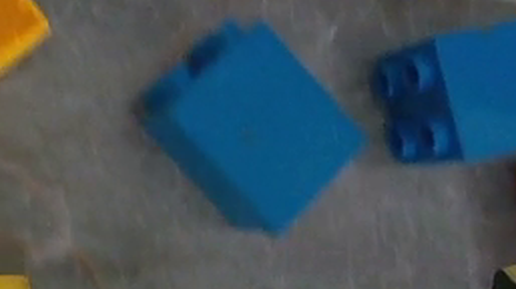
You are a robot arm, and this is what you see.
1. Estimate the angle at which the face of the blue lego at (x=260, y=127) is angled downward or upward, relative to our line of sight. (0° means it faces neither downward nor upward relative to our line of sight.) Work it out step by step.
Normal (right, down, forward): (0.30, -0.06, -0.95)
Result: 5° up
